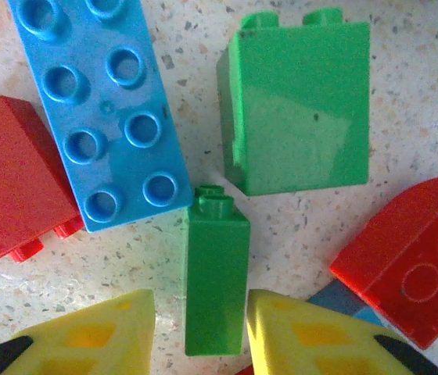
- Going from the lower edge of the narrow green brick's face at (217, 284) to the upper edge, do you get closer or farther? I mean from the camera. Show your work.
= Normal (right, down, forward): (0.18, 0.19, -0.97)
Result: closer
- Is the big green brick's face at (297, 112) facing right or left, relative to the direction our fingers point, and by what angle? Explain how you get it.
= Normal (right, down, forward): (0.16, 0.15, -0.98)
Fingers: (-0.06, -0.43, 0.90)
Result: right by 6°
